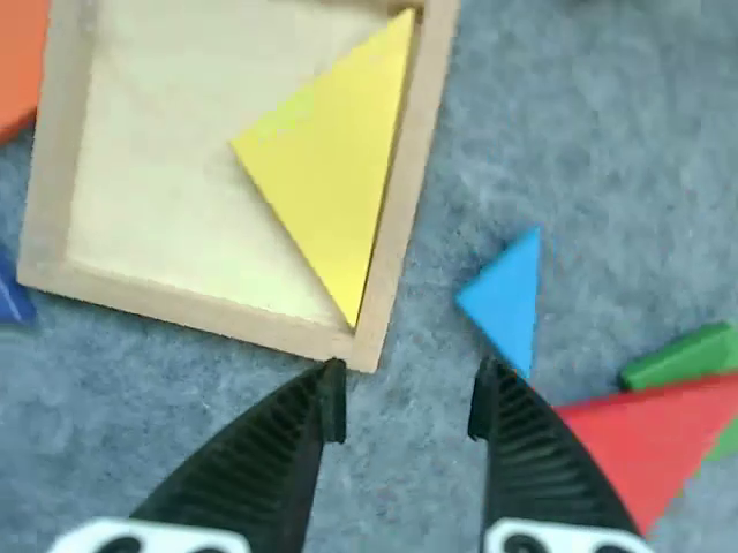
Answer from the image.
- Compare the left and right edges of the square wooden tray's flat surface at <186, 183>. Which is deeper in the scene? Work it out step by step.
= Normal (right, down, forward): (-0.09, 0.12, -0.99)
Result: The left edge
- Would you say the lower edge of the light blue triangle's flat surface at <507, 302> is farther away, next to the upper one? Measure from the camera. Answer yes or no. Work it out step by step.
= Normal (right, down, forward): (-0.06, 0.09, -0.99)
Result: Yes
